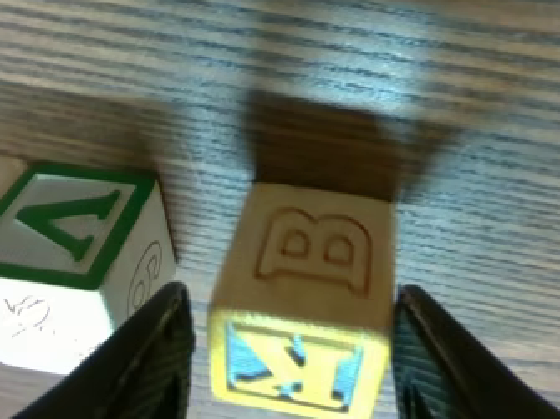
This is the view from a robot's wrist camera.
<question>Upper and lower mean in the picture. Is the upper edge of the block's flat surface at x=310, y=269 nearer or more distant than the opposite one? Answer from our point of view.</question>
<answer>More distant.</answer>
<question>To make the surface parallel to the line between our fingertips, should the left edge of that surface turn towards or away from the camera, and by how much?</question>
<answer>Turn it 2 degrees away from the camera.</answer>
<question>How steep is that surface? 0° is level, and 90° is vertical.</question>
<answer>88 degrees.</answer>
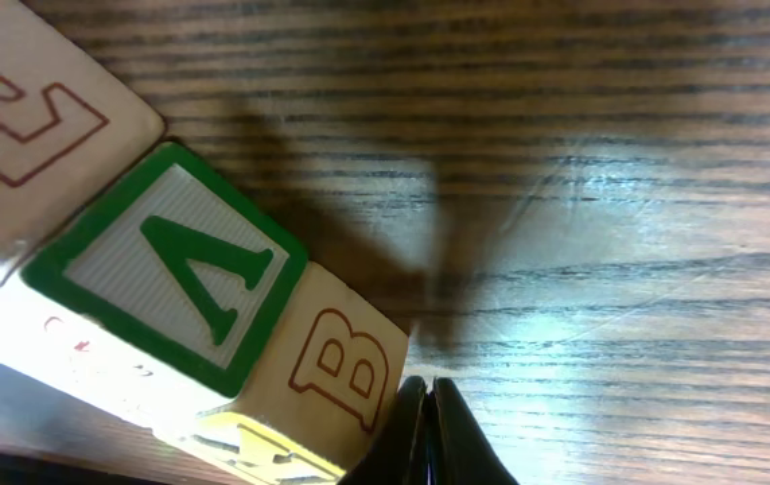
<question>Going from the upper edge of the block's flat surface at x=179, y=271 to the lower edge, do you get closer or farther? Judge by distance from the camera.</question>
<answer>Closer.</answer>
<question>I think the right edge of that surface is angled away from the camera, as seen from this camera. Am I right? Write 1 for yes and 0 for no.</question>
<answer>1</answer>
